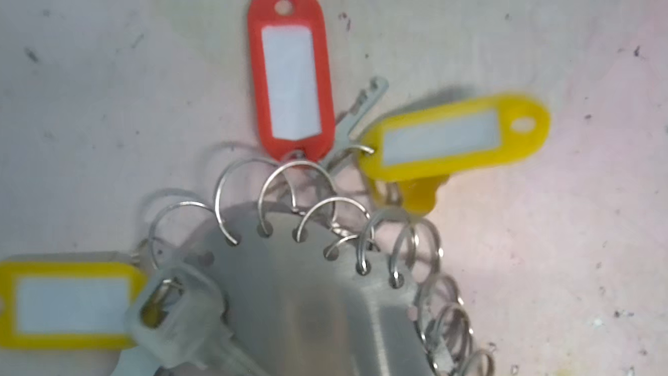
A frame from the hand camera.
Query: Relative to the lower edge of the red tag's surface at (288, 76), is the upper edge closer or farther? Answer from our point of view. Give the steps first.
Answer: Normal (right, down, forward): (0.17, -0.32, -0.93)
Result: Farther
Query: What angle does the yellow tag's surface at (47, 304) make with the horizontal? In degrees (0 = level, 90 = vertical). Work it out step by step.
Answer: Normal (right, down, forward): (0.17, -0.33, -0.93)
Up: (0.16, -0.33, -0.93)
Result: 0 degrees
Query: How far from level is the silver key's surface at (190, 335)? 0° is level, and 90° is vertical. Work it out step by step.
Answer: Normal (right, down, forward): (0.23, -0.25, -0.94)
Up: (0.16, -0.33, -0.93)
Result: 6 degrees
